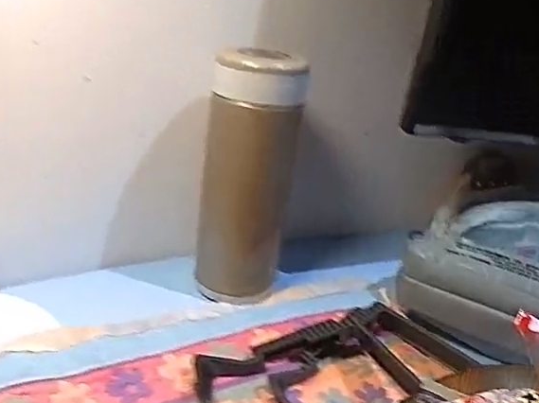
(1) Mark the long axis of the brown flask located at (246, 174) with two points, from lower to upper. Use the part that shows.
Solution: (233, 302) and (262, 48)
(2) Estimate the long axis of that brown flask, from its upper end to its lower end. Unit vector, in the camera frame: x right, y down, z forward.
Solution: [-0.12, 0.90, 0.42]
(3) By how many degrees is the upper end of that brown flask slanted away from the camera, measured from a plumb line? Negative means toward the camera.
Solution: 0
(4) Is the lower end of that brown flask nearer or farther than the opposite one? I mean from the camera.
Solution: farther
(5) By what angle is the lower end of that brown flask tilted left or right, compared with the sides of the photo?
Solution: left by 7°
